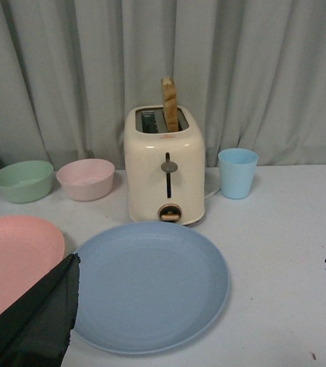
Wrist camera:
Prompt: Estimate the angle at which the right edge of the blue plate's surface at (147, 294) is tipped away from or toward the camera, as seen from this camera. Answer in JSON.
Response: {"direction": "toward", "degrees": 4}

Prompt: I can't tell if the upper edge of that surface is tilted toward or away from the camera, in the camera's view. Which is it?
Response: away

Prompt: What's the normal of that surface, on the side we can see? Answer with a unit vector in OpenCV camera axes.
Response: x=-0.02, y=-0.87, z=-0.50

